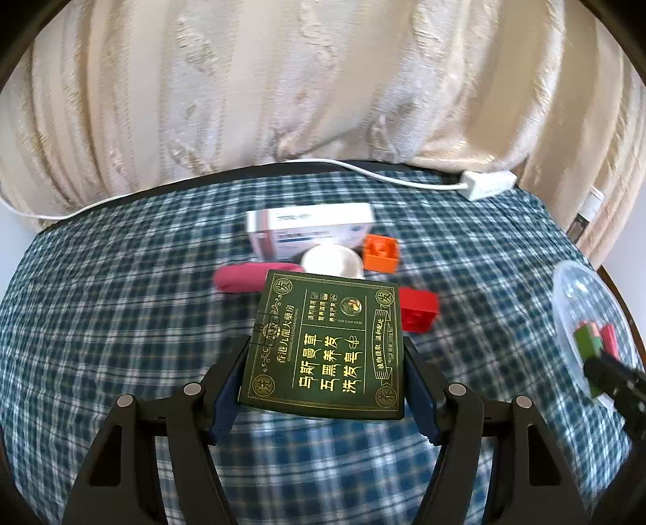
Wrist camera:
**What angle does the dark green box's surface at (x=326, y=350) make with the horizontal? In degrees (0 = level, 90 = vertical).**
7 deg.

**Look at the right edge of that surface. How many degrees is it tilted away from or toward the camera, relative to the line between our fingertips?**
Away by 4 deg.

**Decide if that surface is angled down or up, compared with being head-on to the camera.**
Up.

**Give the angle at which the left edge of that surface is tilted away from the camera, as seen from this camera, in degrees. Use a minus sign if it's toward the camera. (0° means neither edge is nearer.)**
-5

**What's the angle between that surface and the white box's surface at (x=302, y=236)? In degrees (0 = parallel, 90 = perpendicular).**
76 deg.

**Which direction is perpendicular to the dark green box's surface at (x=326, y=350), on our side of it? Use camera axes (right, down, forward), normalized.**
(0.07, -0.61, -0.79)

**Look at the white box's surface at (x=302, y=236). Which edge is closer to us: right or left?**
Left.

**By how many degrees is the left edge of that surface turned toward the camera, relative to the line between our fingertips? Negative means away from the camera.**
9

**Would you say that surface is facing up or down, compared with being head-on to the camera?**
Down.

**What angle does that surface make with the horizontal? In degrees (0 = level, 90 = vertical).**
70 deg.

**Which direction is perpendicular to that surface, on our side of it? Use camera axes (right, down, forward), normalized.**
(0.15, 0.91, -0.39)

